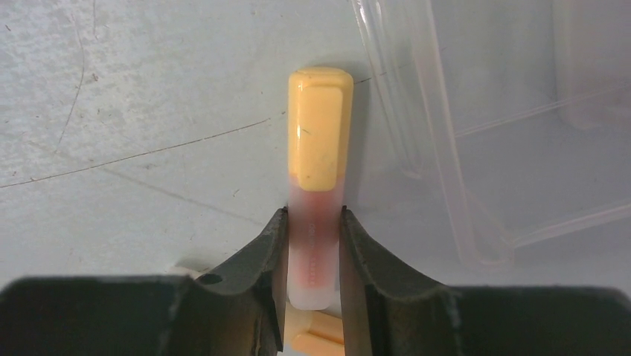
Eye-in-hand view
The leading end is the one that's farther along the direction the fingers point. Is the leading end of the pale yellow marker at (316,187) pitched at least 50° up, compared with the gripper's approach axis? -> yes
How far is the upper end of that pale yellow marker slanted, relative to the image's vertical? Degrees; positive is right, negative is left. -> 3
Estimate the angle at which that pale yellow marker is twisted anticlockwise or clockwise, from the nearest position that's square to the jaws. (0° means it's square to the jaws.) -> clockwise by 3°
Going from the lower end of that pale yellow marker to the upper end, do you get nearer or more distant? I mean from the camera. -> nearer
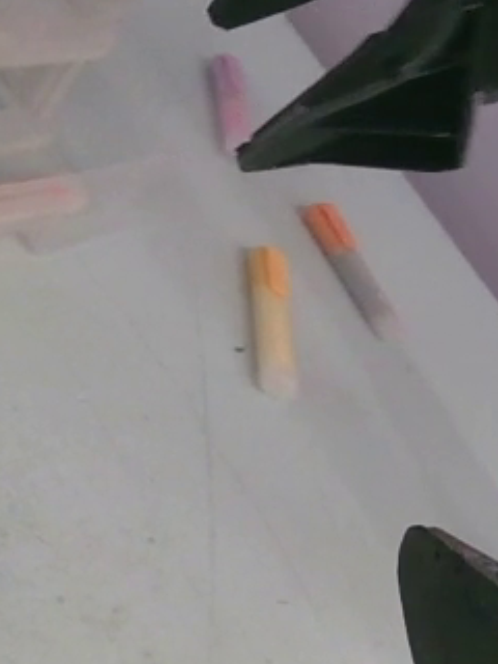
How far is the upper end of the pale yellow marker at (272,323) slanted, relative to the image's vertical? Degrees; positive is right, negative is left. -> -5
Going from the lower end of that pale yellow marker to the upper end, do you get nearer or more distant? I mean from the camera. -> more distant
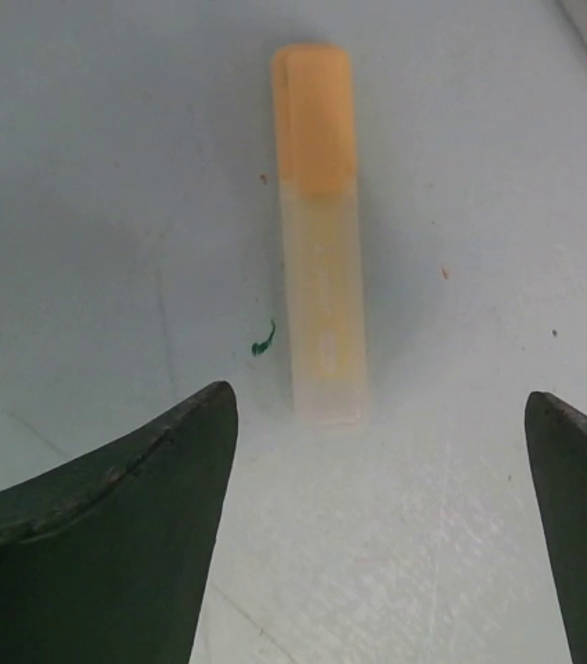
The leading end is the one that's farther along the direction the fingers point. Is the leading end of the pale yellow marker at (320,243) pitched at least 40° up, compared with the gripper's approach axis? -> yes
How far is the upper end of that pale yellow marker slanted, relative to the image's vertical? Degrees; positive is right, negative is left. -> -3
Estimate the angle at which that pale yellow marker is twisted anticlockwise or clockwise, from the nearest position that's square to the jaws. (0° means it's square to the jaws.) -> anticlockwise by 2°
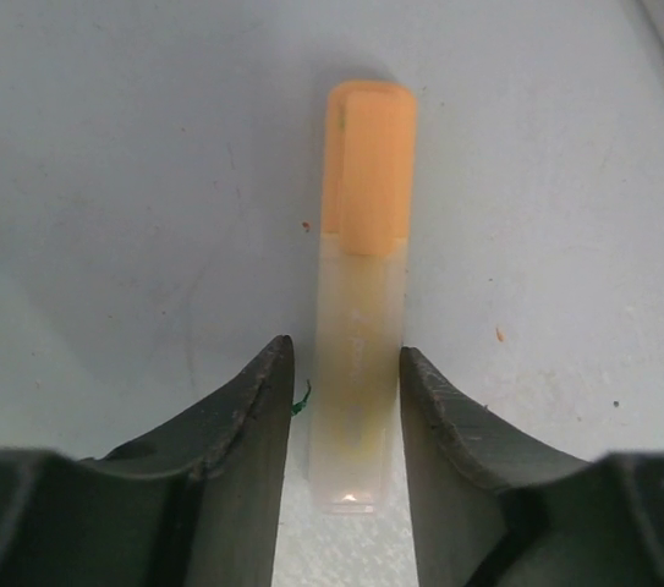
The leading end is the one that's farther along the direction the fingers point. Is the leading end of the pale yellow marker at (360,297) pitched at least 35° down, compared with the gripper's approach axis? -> no
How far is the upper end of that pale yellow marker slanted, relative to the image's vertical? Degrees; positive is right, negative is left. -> 5
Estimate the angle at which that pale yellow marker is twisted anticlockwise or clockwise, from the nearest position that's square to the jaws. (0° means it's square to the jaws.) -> clockwise by 6°
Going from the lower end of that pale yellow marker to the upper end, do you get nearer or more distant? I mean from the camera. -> nearer
